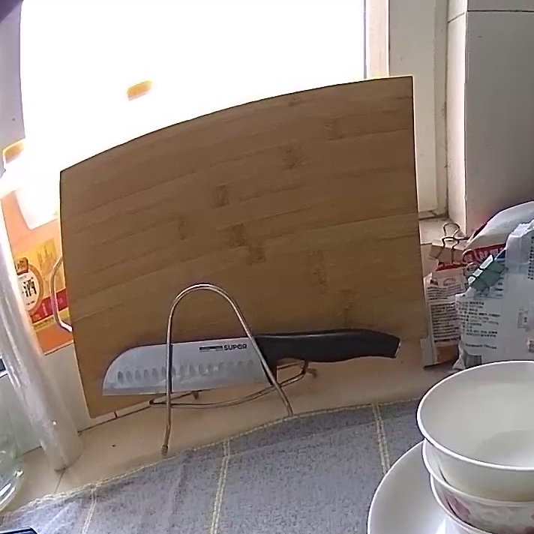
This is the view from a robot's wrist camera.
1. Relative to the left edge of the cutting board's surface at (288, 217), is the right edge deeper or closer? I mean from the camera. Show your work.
Normal (right, down, forward): (-0.19, -0.01, -0.98)
Result: Closer
